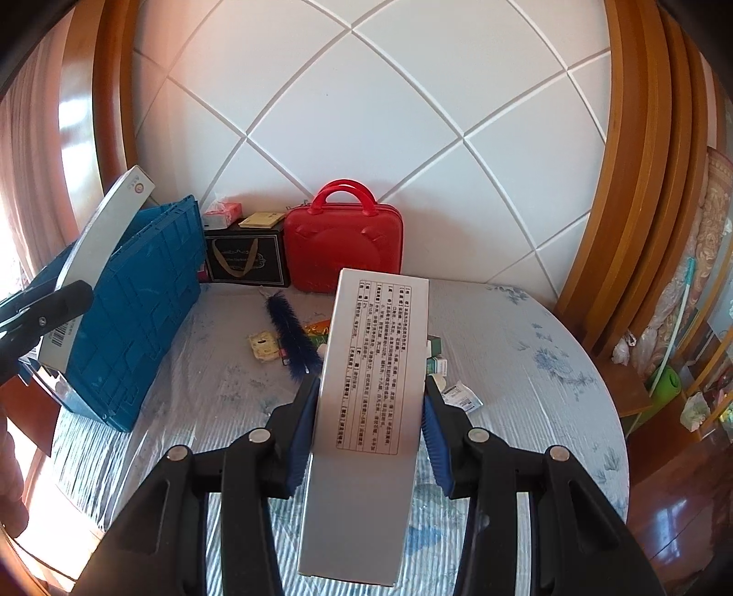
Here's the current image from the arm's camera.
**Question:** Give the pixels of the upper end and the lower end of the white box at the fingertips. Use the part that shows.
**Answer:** (x=383, y=272) and (x=346, y=582)

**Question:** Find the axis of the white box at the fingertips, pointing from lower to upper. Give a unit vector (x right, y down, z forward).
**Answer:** [0.11, -0.92, 0.38]

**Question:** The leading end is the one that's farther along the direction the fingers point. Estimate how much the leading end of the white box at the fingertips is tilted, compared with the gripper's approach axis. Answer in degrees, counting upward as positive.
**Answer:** 55

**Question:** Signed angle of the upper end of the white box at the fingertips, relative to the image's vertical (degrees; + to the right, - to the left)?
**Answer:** 7

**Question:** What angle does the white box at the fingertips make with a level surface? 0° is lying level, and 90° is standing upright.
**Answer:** 31°.

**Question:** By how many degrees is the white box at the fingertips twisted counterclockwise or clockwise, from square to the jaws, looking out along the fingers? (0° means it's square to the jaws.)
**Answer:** 8° CW.

